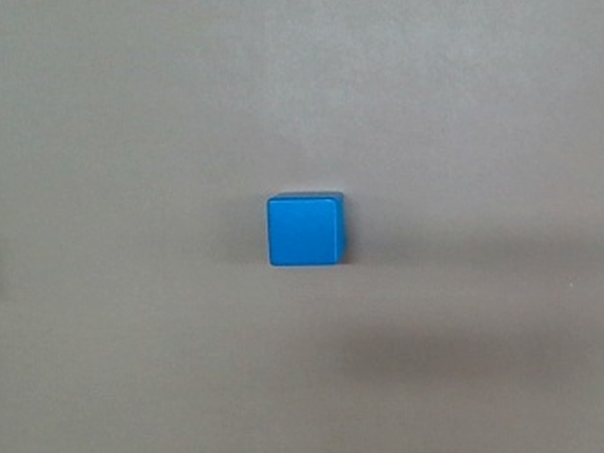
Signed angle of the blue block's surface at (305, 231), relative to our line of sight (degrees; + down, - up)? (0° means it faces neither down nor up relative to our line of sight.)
8
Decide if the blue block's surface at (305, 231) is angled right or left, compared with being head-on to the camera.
Left.
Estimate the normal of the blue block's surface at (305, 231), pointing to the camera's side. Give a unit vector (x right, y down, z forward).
x=-0.21, y=0.13, z=-0.97
